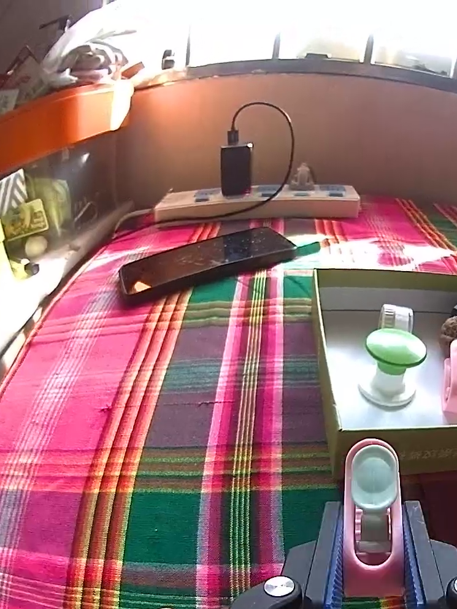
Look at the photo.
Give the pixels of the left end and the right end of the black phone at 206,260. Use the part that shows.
119,288 and 295,239
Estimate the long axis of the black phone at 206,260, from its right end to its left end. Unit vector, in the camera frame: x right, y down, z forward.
[-0.93, 0.27, -0.25]
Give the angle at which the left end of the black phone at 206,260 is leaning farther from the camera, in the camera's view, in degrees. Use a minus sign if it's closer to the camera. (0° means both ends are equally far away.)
-14
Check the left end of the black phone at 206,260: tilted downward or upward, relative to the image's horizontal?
Downward.
